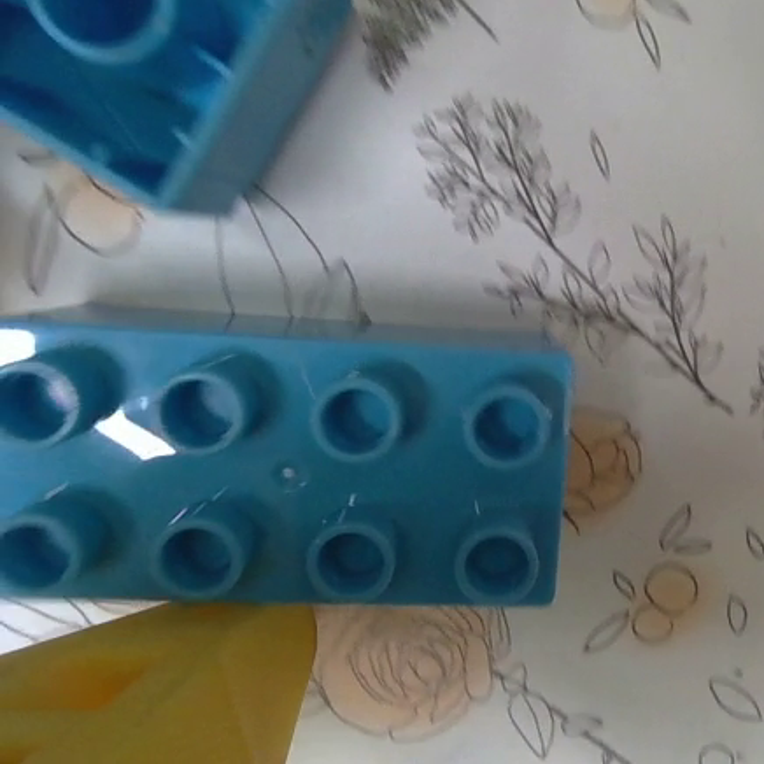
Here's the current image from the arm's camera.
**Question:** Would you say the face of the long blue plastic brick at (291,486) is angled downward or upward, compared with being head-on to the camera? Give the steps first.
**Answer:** Normal (right, down, forward): x=-0.12, y=0.15, z=-0.98
Result: Down

